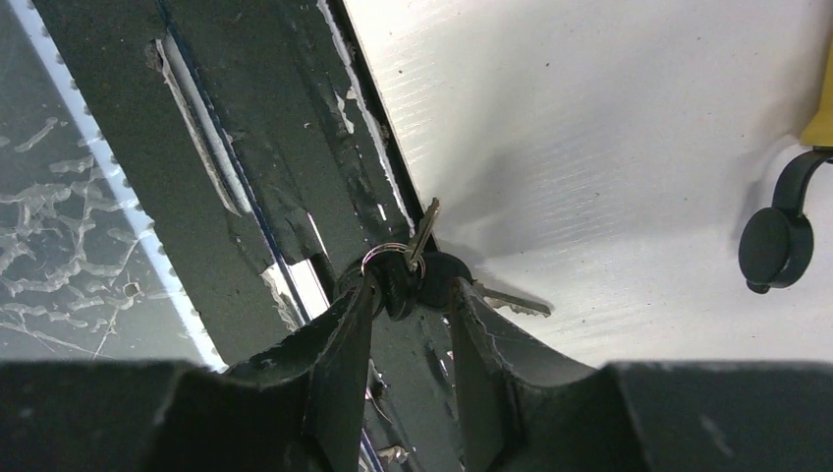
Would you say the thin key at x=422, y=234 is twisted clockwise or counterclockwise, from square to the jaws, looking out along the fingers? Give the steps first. Ends: upper x=438, y=198; lower x=406, y=269
Axis, lower to upper (right, down, forward): x=0.41, y=-0.89, z=-0.20
Fingers: x=0.00, y=-0.77, z=0.63
Result: clockwise
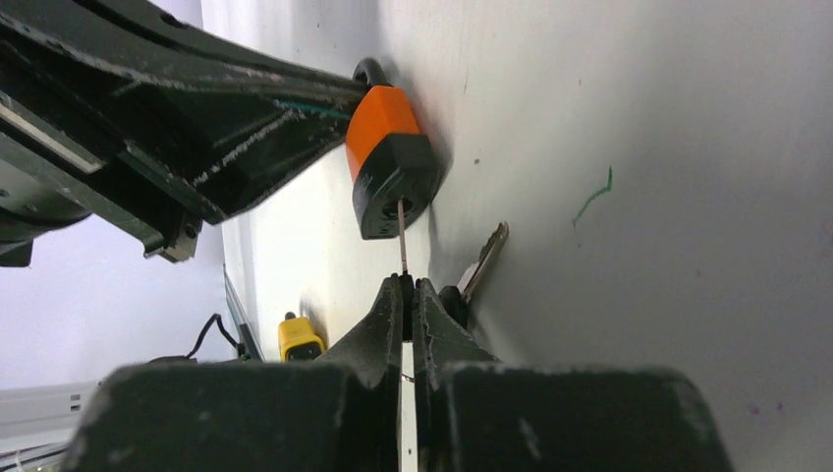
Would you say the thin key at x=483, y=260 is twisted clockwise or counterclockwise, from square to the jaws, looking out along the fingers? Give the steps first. Ends: upper x=509, y=224; lower x=458, y=297
Axis, lower to upper (right, down, forward): x=0.35, y=-0.70, z=-0.63
Fingers: x=0.00, y=-0.77, z=0.63
Result: clockwise
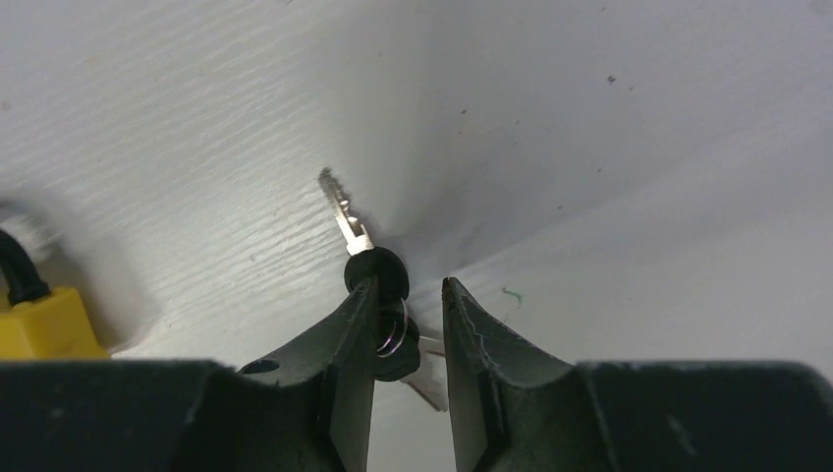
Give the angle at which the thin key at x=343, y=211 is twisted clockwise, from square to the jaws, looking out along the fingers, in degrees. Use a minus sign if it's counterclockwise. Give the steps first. Ends: upper x=322, y=169; lower x=364, y=253
Axis, lower to upper (right, down, forward): x=-0.38, y=-0.86, z=-0.32
Fingers: x=0.00, y=-0.77, z=0.63
Result: -26
